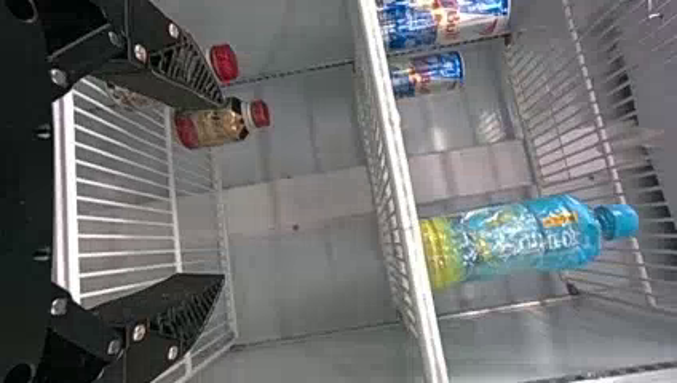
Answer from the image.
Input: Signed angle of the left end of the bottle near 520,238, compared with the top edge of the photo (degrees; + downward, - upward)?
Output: 7
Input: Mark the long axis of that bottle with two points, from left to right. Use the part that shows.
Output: 425,250 and 640,224
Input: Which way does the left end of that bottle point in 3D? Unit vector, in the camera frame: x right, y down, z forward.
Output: x=-0.99, y=0.12, z=0.04
